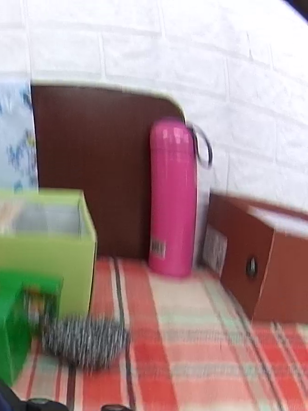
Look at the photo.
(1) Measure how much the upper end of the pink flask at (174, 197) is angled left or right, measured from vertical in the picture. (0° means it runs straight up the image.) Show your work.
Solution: Ends: upper (172, 119); lower (168, 276)
Result: Right by 1 degree
